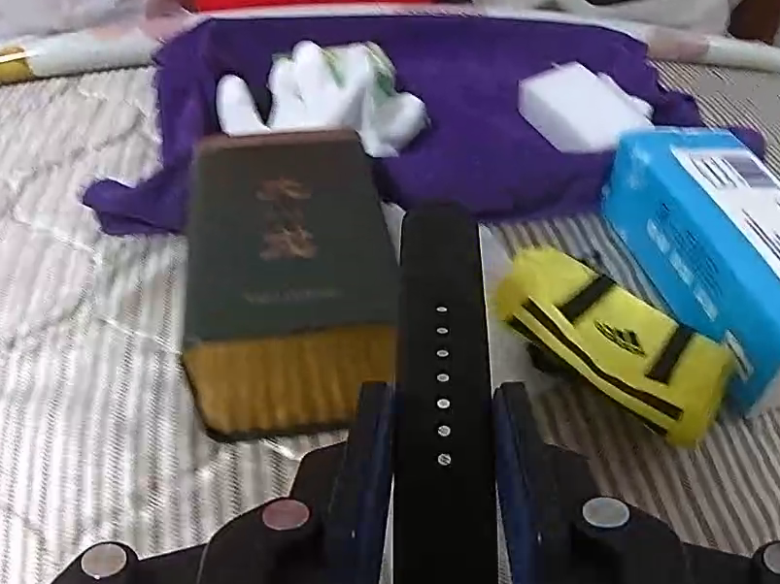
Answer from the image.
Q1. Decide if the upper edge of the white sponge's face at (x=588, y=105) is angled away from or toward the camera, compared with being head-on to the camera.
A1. Away.

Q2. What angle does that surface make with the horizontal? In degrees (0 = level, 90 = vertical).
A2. 15°.

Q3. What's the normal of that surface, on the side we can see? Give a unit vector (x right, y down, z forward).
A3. (-0.17, -0.57, -0.80)

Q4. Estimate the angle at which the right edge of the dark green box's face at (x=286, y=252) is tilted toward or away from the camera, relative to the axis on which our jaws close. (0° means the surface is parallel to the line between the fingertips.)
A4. 6° away.

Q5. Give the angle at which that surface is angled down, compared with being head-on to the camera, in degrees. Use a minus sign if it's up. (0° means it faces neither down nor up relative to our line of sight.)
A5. -47

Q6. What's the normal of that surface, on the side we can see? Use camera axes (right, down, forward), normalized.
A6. (0.06, -0.69, -0.73)

